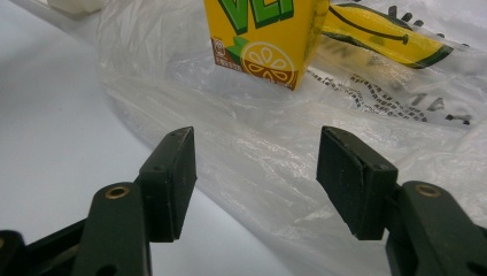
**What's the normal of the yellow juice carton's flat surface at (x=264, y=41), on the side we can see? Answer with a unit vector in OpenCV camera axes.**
x=-0.46, y=0.74, z=-0.49

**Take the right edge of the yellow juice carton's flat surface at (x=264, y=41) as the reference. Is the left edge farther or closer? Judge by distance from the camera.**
farther

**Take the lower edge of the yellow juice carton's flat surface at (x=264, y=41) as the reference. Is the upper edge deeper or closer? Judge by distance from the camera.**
closer

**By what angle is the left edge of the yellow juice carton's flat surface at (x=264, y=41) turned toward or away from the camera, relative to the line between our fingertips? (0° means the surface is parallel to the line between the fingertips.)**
away from the camera by 27 deg

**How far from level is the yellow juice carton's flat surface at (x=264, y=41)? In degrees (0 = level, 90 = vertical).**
82 deg

